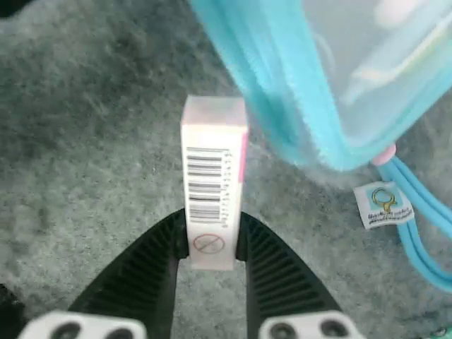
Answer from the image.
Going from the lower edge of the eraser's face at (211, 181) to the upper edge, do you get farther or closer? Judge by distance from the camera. Closer.
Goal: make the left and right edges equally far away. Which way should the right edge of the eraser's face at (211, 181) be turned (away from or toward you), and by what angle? Turn it 5° away from me.
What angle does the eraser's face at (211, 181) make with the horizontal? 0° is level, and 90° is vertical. 21°.
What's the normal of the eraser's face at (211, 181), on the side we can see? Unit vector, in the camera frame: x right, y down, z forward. x=-0.04, y=0.58, z=-0.82
